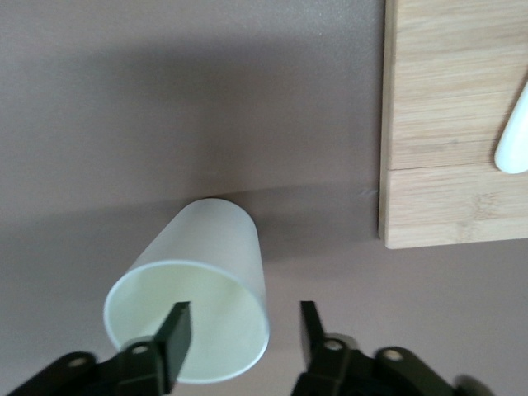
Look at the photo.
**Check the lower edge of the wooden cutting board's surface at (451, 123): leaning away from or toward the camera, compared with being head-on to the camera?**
Away from the camera

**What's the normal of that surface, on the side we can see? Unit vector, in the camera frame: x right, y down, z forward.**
(-0.03, 0.43, -0.90)

